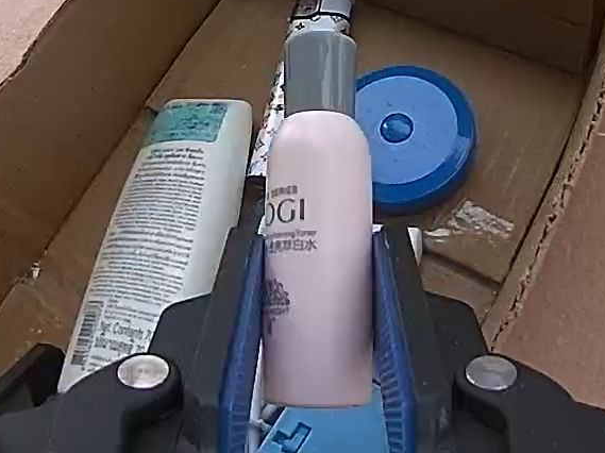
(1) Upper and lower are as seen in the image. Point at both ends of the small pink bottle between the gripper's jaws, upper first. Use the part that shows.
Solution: (325, 109) and (314, 407)
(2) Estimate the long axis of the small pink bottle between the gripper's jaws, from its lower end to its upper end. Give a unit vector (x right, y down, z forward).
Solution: (0.04, -0.99, 0.14)
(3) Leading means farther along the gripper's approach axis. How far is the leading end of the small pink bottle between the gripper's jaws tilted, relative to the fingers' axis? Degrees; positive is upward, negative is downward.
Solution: 54
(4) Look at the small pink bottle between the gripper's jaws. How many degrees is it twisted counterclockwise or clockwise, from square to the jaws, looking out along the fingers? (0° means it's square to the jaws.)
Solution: CW by 3 deg
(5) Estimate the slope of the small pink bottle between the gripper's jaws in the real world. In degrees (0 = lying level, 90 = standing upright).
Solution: 11 deg
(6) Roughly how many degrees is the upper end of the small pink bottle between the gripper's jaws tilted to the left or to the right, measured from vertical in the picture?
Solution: right by 2 deg
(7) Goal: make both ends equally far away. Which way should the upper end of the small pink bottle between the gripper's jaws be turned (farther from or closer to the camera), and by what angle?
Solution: turn it closer to the camera by 6 deg
